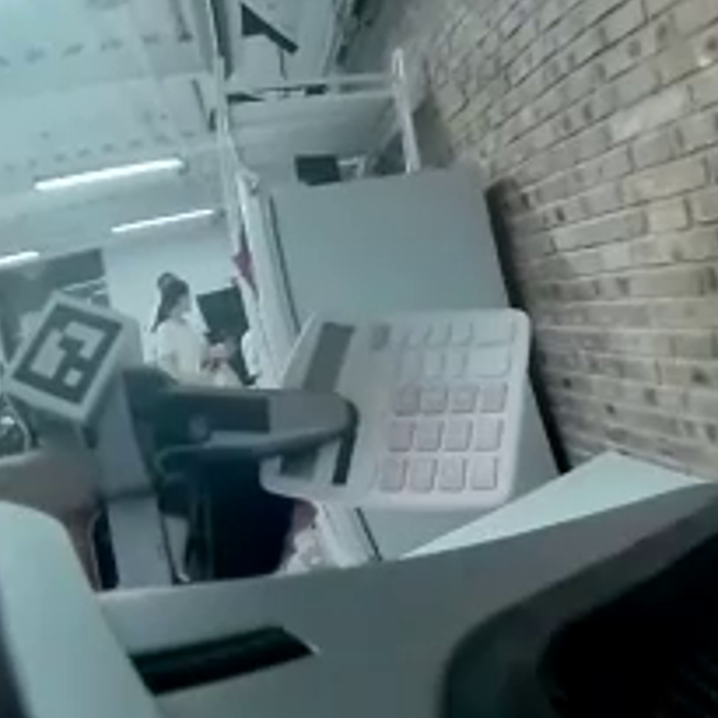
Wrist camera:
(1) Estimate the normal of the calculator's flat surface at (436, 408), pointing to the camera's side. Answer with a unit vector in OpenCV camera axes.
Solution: x=-0.41, y=-0.50, z=-0.76
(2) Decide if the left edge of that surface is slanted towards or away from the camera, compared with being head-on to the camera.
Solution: away from the camera
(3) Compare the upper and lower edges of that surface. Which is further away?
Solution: the upper edge
